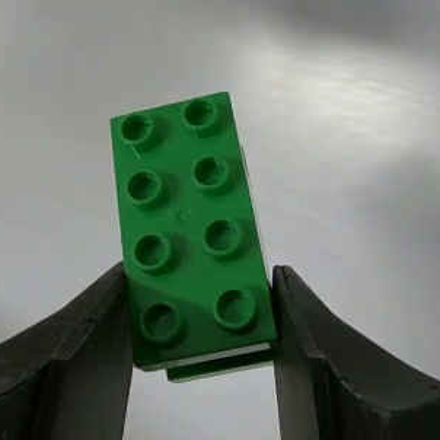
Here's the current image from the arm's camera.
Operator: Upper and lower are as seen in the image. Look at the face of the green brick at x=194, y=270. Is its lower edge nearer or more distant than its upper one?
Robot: Nearer
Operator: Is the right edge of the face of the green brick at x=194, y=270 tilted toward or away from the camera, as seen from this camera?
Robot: Toward the camera
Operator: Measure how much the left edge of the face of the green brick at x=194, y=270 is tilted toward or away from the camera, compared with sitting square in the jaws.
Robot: Away from the camera by 7°
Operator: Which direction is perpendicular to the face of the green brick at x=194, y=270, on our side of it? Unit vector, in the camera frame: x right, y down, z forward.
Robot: (-0.14, -0.33, -0.93)
